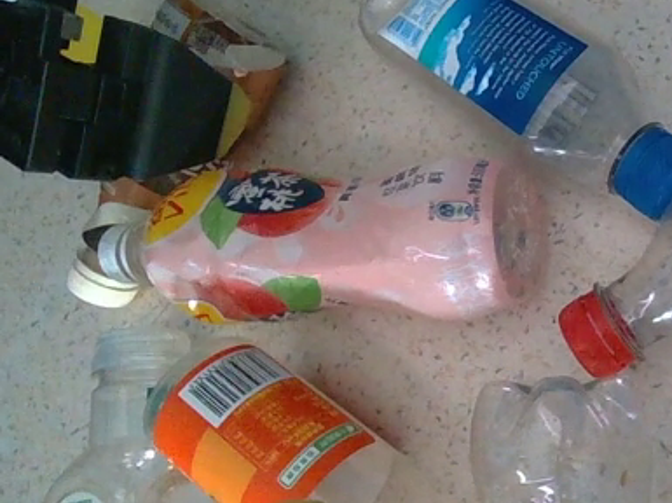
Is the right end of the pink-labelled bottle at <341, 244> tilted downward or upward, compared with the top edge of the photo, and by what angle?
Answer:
Up by 3°
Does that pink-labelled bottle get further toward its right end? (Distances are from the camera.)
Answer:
No
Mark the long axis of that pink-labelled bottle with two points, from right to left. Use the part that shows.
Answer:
<547, 235> and <96, 255>
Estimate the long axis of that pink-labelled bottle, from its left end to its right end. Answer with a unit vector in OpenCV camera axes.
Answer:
(0.82, -0.04, -0.57)
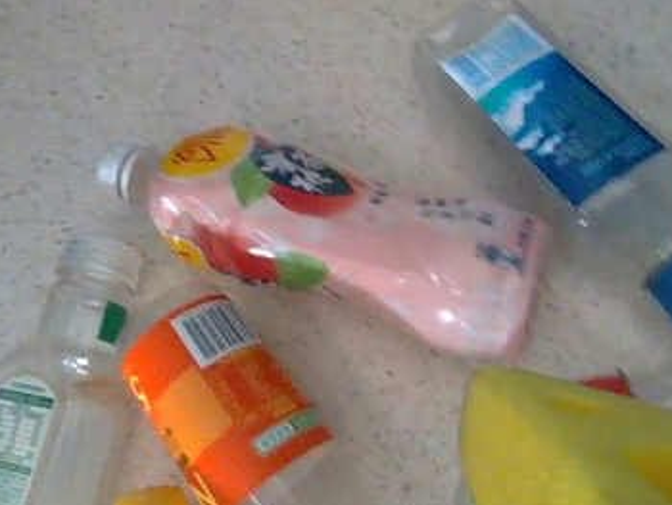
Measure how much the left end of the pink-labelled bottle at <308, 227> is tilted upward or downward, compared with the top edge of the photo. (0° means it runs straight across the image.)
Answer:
Up by 18°
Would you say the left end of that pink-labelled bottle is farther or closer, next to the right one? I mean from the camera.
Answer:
Farther
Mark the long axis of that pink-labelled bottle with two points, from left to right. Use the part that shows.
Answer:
<102, 158> and <534, 302>
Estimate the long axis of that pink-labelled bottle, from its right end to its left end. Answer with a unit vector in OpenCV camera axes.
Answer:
(-0.92, -0.31, 0.25)
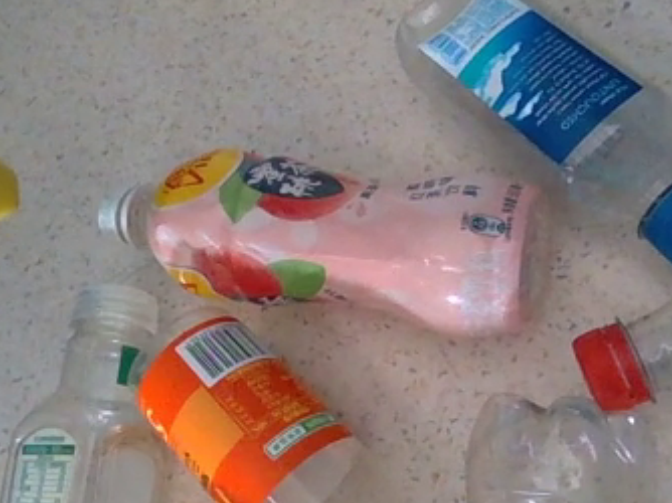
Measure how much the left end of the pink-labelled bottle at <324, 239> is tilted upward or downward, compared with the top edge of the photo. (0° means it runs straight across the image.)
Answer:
Up by 7°
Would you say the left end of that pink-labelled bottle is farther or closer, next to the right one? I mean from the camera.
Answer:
Farther
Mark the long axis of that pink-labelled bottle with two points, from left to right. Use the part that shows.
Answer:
<99, 210> and <550, 268>
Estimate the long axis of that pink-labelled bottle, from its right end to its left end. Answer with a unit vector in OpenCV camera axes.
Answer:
(-0.91, -0.12, 0.40)
